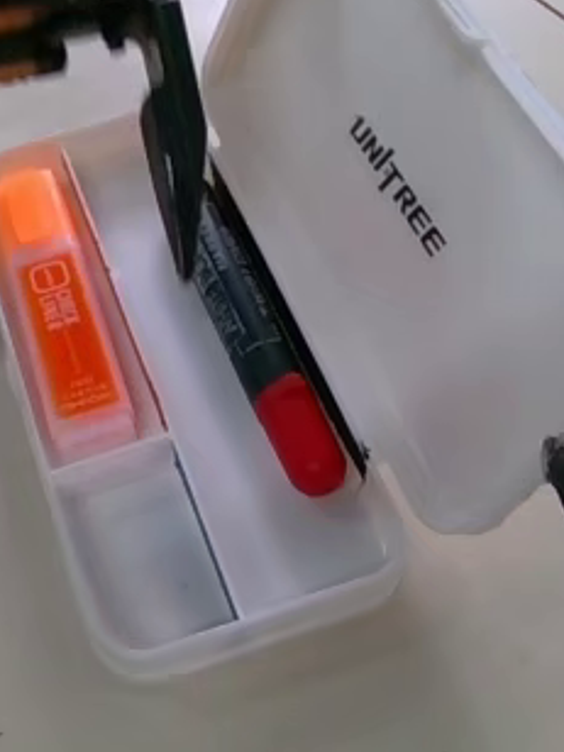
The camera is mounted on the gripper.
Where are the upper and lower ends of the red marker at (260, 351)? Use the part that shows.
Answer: (192, 204) and (326, 495)
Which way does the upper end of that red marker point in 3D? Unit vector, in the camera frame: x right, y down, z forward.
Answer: x=-0.37, y=-0.78, z=0.50
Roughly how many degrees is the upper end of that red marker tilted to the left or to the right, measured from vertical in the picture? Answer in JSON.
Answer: {"direction": "left", "degrees": 25}
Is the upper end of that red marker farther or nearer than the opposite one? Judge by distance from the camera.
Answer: Farther
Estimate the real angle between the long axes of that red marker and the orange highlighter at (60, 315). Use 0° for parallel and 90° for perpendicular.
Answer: 4 deg
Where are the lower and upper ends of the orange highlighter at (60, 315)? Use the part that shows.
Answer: (96, 456) and (22, 168)
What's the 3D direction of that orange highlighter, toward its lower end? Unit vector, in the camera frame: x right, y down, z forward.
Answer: x=0.31, y=0.80, z=-0.52
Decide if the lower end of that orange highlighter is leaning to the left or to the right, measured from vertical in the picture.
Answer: Right
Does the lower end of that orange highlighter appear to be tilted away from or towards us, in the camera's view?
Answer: Towards
